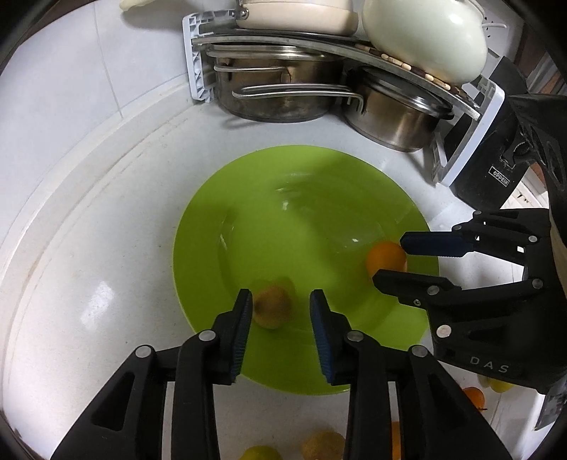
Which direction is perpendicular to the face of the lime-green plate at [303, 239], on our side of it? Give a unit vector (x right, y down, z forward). [0.07, -0.51, -0.86]
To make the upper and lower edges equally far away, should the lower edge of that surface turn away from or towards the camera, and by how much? turn it 29° away from the camera
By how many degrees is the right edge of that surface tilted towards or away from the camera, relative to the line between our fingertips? 2° away
